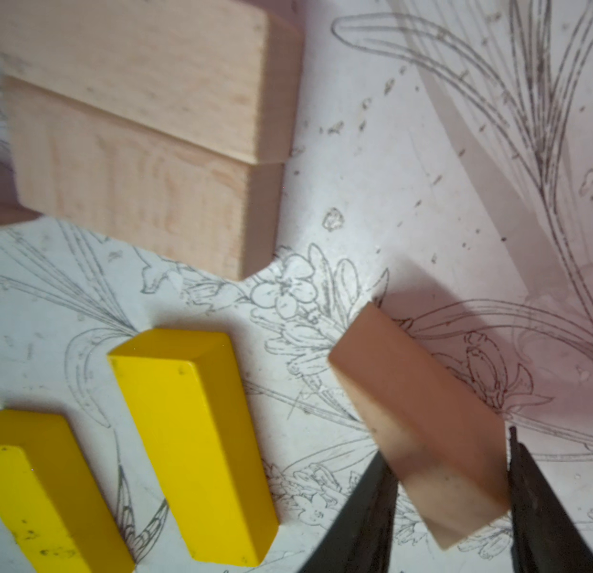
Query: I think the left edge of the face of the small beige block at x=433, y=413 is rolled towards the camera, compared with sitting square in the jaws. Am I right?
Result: Yes
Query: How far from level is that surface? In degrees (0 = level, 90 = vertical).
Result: 88°
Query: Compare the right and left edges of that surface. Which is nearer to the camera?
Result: Left
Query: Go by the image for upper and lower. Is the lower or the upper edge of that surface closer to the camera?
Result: Lower
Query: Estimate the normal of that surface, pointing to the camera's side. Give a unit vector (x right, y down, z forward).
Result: x=0.44, y=-0.65, z=-0.61
